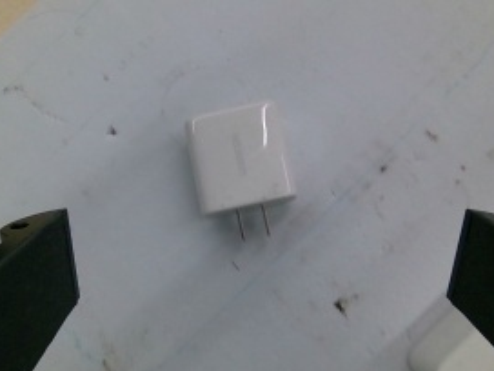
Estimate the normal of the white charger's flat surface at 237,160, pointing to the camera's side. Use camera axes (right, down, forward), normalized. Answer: x=-0.01, y=-0.18, z=-0.98
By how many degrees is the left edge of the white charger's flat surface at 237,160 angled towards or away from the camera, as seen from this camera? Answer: Away from the camera by 2°
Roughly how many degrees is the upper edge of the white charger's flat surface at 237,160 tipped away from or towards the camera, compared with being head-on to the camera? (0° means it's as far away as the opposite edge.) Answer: Away from the camera by 14°
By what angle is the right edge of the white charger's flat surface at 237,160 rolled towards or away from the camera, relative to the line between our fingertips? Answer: Towards the camera by 3°
